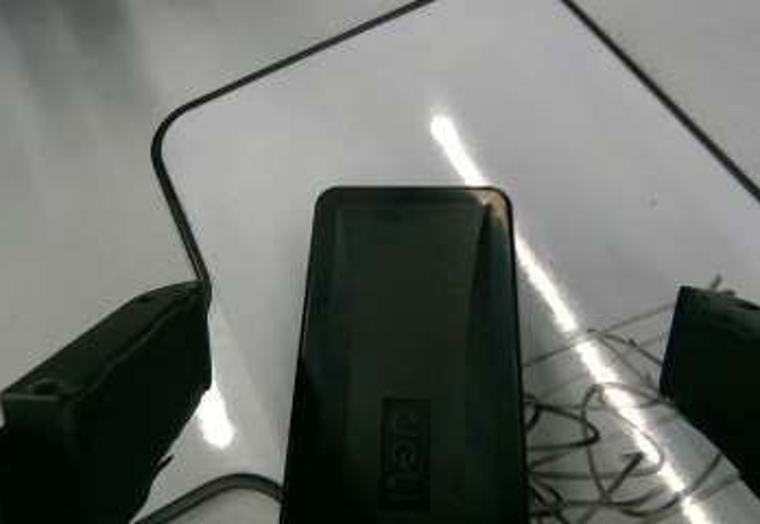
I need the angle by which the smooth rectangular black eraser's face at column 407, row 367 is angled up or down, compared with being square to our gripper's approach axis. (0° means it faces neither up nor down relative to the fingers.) 40 degrees up
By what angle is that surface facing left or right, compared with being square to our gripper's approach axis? 7 degrees left
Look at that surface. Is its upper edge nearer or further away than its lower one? Further away
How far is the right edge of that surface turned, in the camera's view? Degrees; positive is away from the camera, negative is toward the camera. -2
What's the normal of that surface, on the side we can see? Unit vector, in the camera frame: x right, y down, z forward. x=-0.10, y=-0.37, z=-0.93
